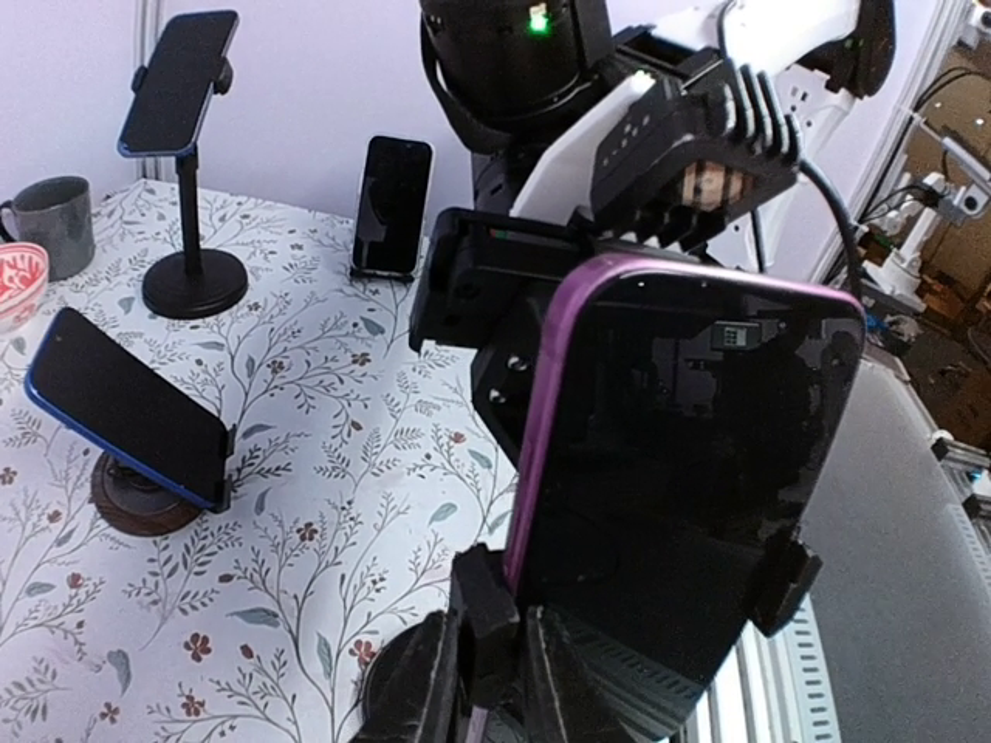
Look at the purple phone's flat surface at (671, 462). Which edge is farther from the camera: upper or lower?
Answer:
Lower
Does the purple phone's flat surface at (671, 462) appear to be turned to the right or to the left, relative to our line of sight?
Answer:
Right
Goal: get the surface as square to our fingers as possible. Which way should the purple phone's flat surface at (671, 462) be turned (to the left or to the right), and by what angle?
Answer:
Turn it 13° left
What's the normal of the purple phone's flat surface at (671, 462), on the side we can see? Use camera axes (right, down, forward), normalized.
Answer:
x=0.23, y=0.35, z=-0.91
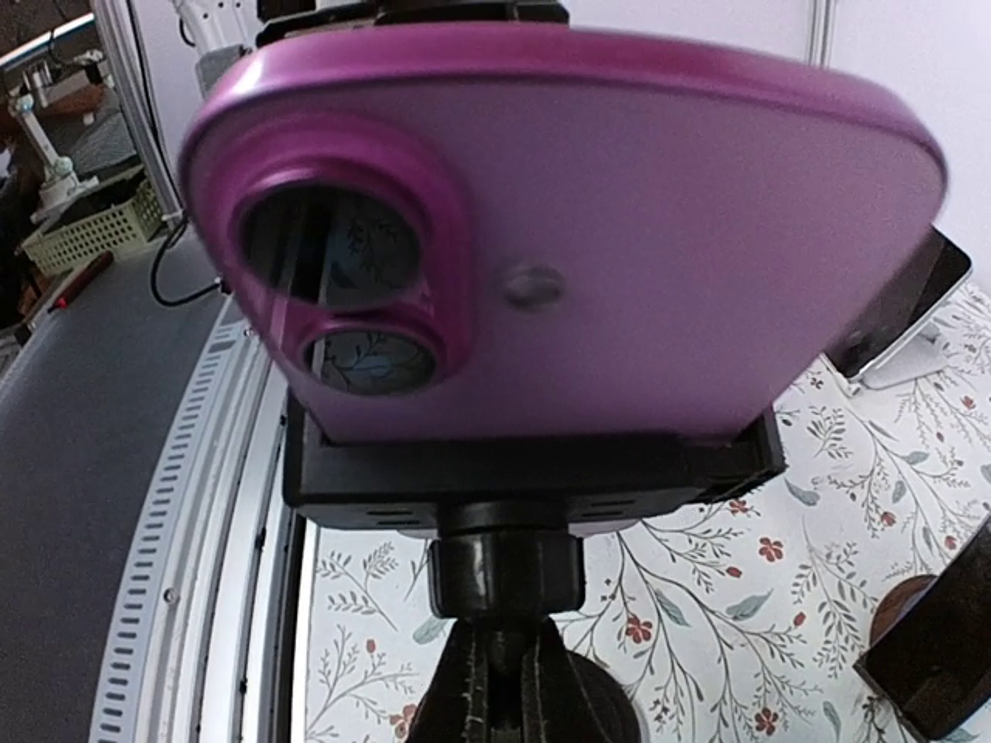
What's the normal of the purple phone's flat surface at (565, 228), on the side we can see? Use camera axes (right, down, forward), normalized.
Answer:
x=0.05, y=0.85, z=-0.53
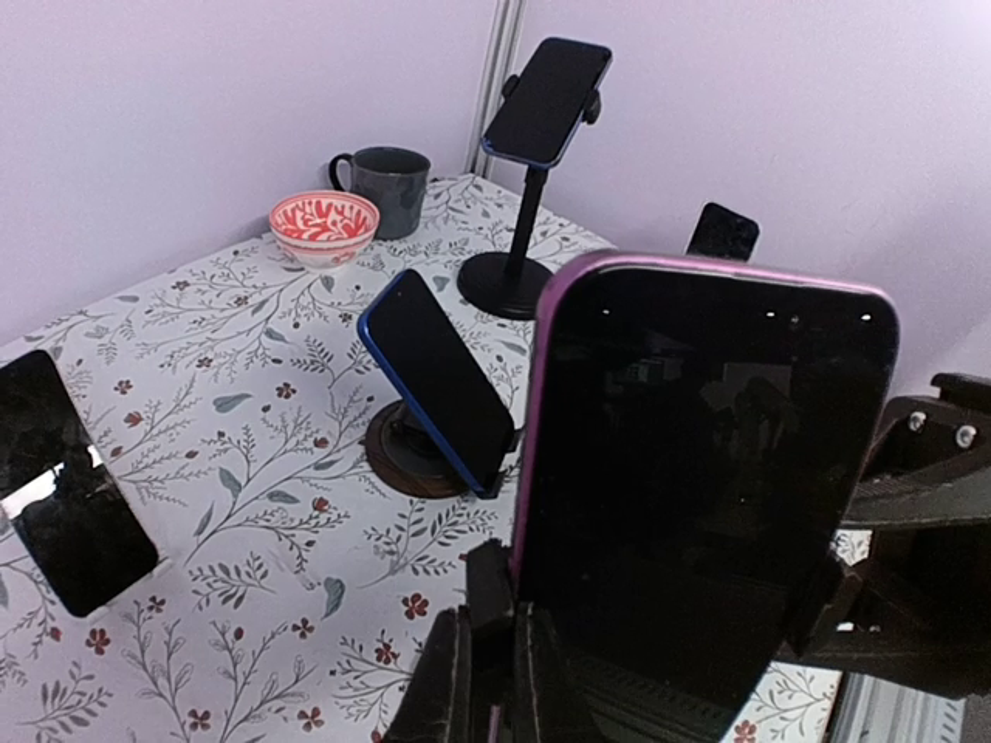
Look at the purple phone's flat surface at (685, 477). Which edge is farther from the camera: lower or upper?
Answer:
Lower
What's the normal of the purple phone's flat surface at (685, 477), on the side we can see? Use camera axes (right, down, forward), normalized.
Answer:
x=0.08, y=0.34, z=-0.94
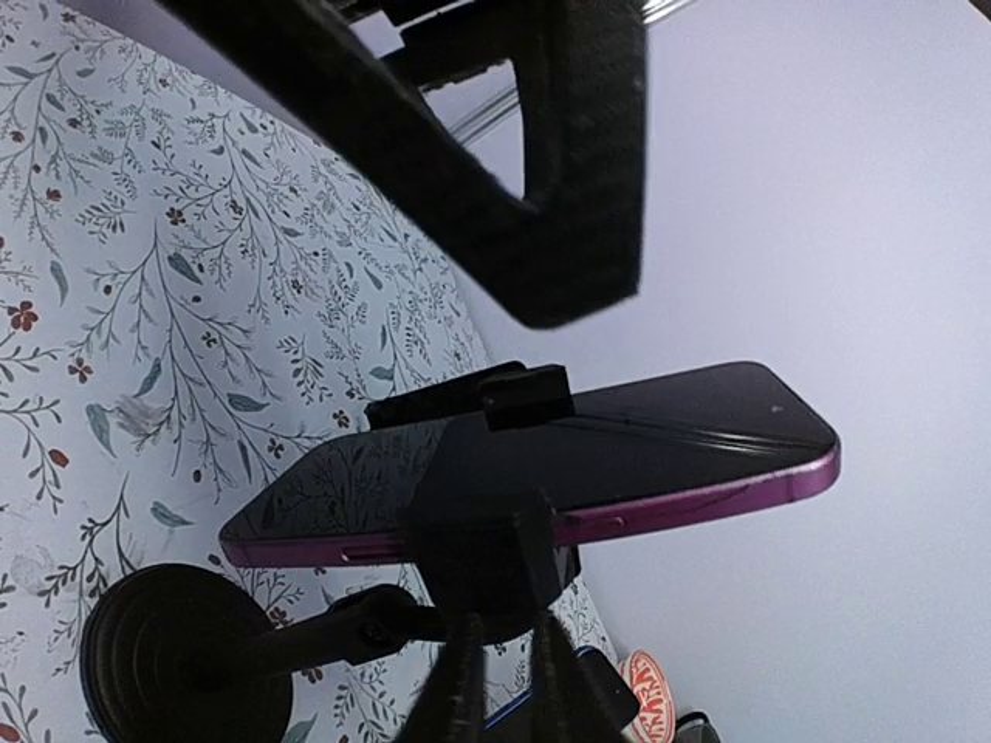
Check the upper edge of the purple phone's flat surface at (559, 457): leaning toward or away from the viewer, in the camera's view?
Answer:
Away
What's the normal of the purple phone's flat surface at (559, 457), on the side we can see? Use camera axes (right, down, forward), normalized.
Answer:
x=-0.28, y=-0.92, z=-0.26
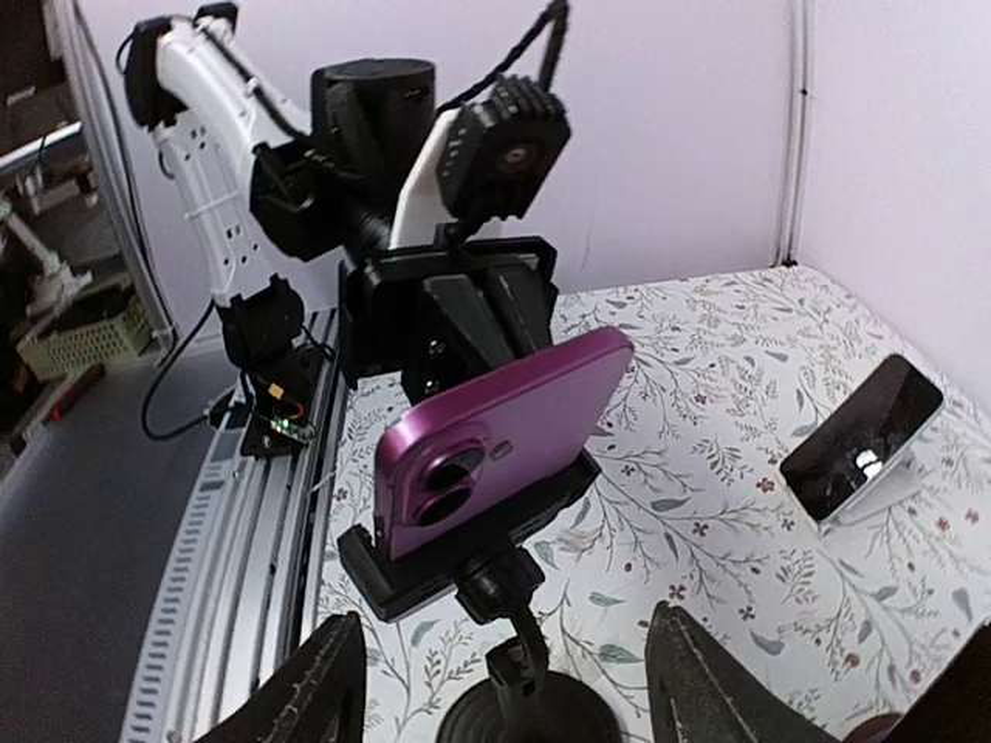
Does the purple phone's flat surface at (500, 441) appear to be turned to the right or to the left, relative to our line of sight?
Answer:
Right
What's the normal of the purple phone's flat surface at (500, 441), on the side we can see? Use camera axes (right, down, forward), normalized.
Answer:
x=0.57, y=0.67, z=-0.48
